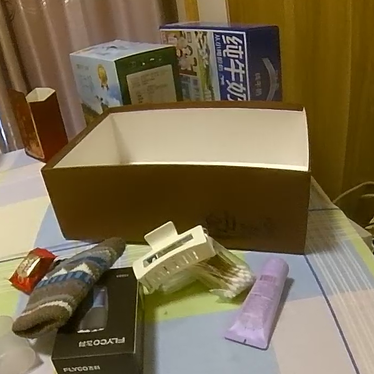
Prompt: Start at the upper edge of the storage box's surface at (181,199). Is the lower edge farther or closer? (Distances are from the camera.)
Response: Farther

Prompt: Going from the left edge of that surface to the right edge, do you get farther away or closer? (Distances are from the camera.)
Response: Closer

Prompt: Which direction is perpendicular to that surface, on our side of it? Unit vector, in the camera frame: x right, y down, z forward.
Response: (-0.23, 0.50, -0.84)

